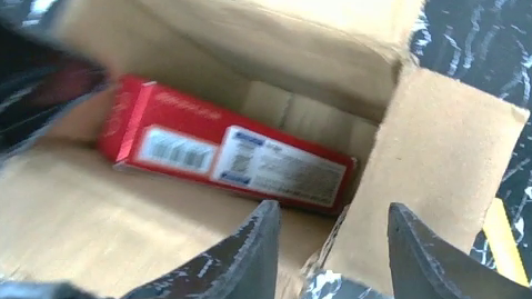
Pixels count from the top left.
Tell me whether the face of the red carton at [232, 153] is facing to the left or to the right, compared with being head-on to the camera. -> To the right
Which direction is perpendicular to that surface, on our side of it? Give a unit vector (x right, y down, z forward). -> x=0.62, y=0.18, z=-0.77
